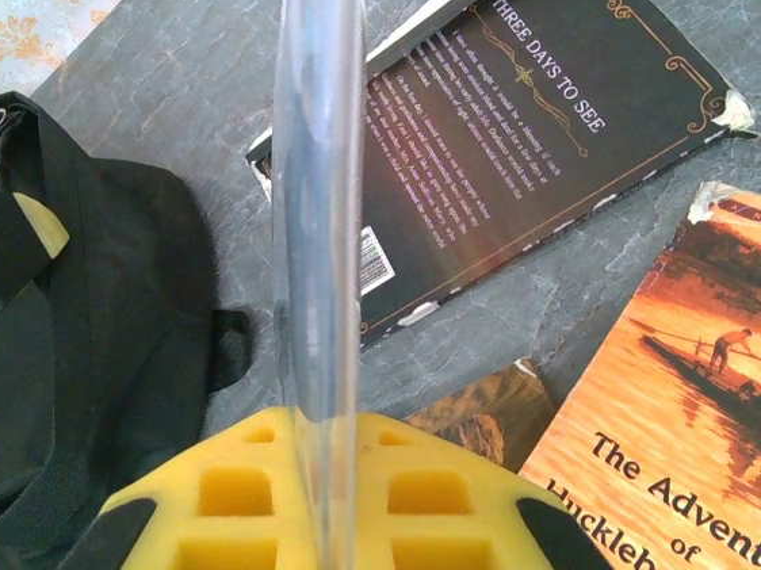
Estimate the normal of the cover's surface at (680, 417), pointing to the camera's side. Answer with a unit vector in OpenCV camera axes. x=-0.44, y=-0.25, z=-0.86
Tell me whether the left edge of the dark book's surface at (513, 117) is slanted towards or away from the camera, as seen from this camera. away
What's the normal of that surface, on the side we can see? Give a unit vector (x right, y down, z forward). x=-0.40, y=-0.07, z=-0.91
